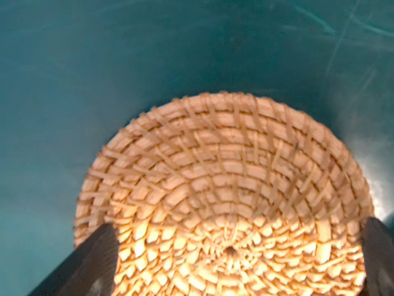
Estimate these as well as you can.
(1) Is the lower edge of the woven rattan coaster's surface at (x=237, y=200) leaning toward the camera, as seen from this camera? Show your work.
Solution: Normal (right, down, forward): x=-0.17, y=0.45, z=-0.88
Result: no
